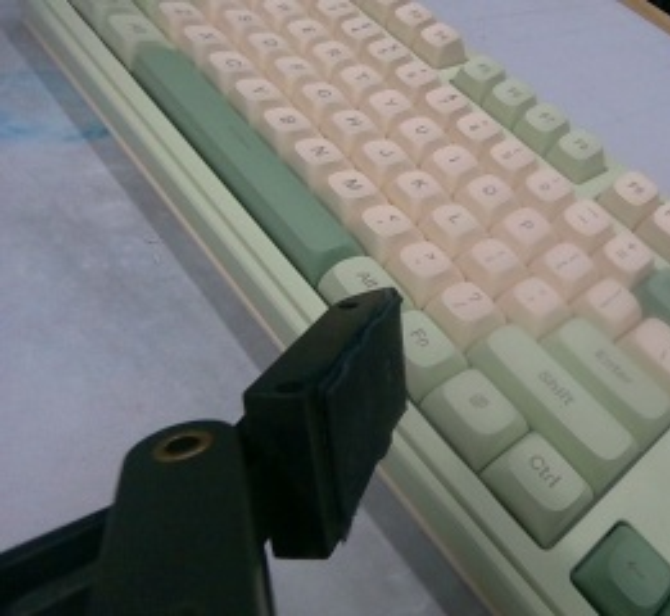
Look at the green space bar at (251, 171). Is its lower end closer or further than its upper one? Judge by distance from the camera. closer
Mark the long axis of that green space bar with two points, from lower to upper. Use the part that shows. (338, 270) and (146, 50)
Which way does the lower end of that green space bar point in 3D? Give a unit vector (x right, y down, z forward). [0.52, 0.66, -0.55]
